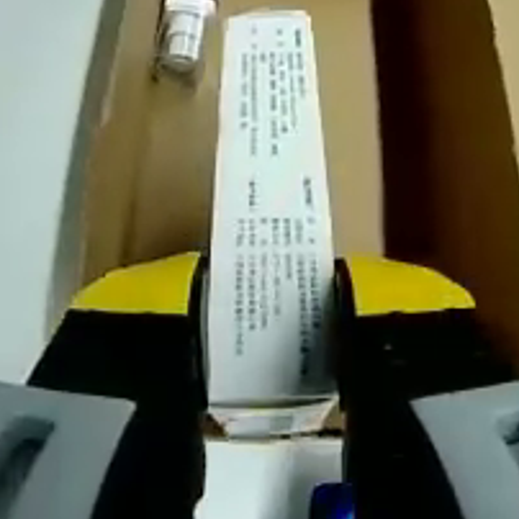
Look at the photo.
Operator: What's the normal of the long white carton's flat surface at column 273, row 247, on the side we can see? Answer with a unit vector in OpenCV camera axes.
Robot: (-0.03, -0.30, -0.95)
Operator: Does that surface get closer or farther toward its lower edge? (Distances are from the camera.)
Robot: closer
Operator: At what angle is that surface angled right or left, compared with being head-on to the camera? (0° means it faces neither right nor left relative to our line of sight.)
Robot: 0°
